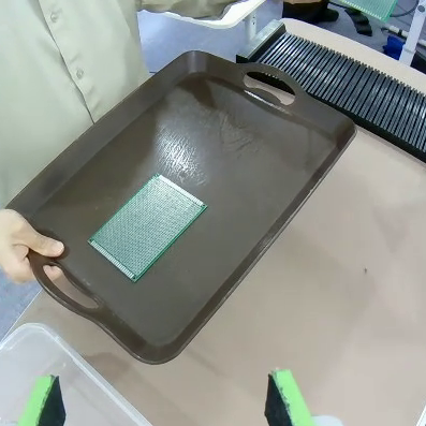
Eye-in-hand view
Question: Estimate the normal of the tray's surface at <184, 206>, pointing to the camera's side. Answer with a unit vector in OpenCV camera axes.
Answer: [-0.08, -0.50, -0.86]

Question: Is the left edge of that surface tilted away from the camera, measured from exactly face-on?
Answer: yes

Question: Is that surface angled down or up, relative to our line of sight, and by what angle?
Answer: 31° up

